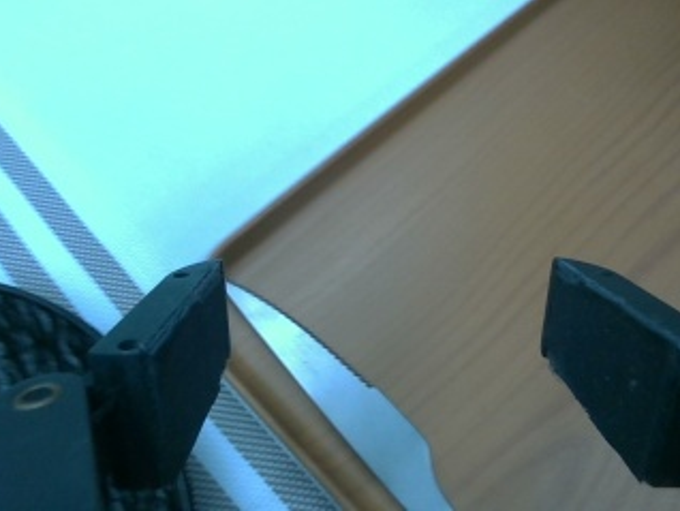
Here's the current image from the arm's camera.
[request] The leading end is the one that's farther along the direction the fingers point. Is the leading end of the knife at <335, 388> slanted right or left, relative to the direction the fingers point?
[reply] Left.
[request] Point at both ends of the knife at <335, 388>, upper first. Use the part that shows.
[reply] <232, 281> and <449, 508>
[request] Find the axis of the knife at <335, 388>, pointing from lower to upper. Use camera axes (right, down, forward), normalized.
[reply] x=-0.70, y=-0.66, z=0.27
